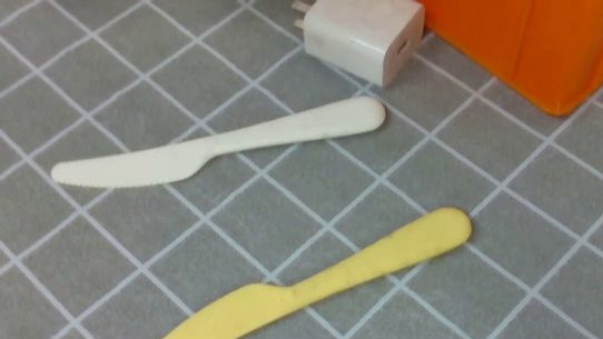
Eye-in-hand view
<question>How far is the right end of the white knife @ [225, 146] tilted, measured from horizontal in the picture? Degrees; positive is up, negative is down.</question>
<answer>14</answer>
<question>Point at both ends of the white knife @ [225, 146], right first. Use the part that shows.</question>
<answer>[383, 106] and [55, 188]</answer>
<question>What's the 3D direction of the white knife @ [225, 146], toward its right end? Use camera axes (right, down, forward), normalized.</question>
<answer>[0.96, -0.26, 0.07]</answer>
